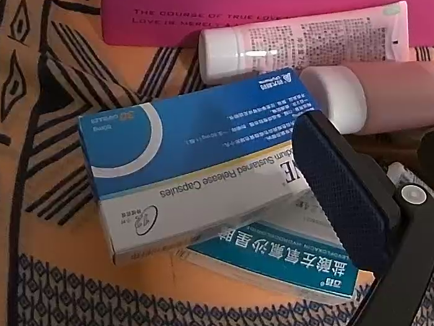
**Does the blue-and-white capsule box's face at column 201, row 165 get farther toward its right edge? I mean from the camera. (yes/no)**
Yes.

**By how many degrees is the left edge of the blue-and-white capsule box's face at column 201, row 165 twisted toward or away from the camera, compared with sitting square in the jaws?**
Toward by 3 degrees.

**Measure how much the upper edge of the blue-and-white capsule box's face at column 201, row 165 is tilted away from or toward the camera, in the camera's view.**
Away by 26 degrees.

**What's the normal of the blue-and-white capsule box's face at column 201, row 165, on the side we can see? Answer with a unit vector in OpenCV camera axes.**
x=0.22, y=-0.43, z=-0.87

